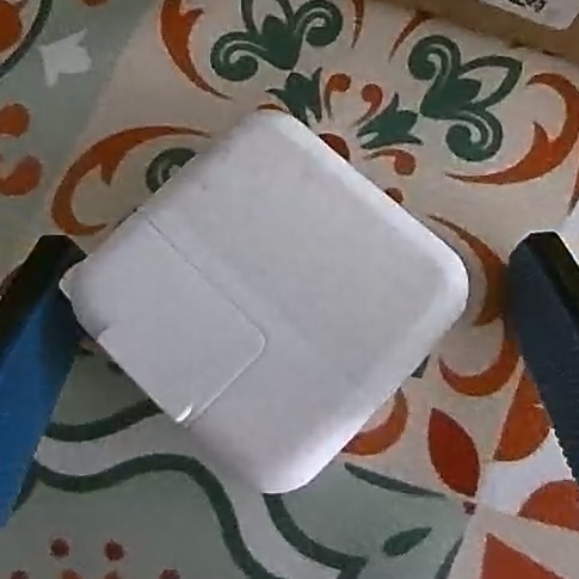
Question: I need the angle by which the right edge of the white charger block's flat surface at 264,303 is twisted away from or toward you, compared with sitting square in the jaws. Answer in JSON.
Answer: {"direction": "away", "degrees": 2}

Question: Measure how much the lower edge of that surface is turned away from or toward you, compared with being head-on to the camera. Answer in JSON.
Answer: {"direction": "toward", "degrees": 9}

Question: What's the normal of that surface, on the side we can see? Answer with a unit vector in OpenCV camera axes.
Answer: x=0.02, y=-0.18, z=-0.98

